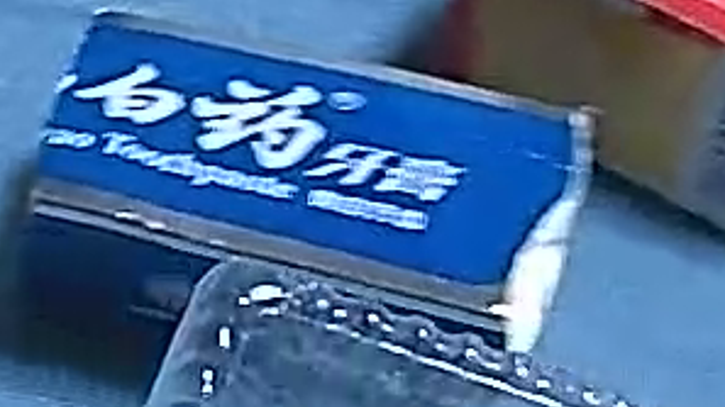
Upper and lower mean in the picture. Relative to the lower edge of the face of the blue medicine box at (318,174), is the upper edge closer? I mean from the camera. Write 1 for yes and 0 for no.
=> 0
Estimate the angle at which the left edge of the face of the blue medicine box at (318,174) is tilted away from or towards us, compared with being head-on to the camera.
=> 5° towards
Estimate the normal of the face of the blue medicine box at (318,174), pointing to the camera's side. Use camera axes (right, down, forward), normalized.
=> [0.09, -0.70, -0.71]
